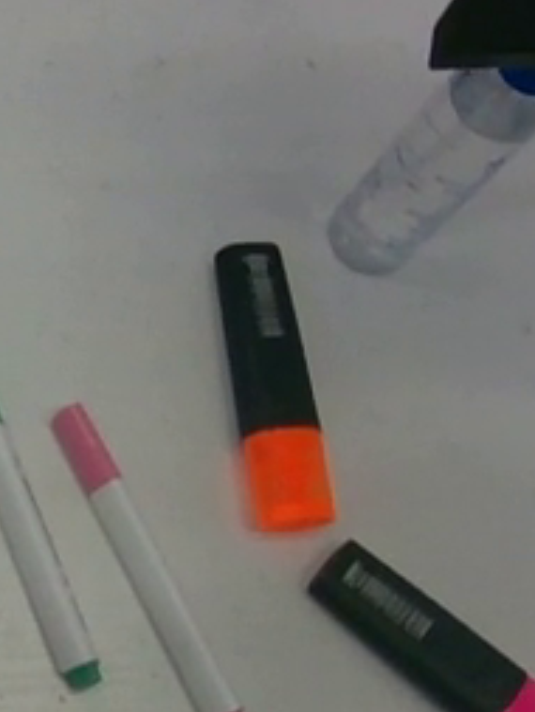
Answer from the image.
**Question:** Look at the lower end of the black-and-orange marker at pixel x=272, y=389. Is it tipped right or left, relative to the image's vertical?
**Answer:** right

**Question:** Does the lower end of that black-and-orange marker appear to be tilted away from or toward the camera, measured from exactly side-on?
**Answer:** toward

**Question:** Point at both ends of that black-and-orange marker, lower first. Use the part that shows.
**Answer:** x=296, y=531 and x=246, y=241

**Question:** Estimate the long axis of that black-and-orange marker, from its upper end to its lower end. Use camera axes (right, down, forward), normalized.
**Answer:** [0.19, 0.89, -0.41]

